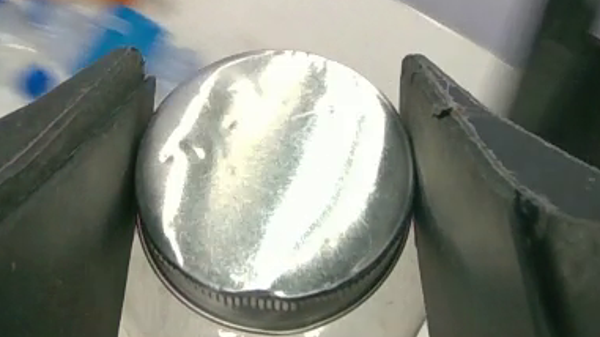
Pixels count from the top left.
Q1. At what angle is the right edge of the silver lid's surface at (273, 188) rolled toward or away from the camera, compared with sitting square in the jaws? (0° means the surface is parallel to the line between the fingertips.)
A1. 0°

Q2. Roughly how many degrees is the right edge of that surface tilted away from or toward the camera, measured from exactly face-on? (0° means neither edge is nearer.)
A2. toward the camera by 2°

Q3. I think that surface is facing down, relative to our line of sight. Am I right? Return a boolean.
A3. false

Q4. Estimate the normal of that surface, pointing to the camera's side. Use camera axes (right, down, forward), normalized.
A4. x=0.00, y=-0.46, z=-0.89

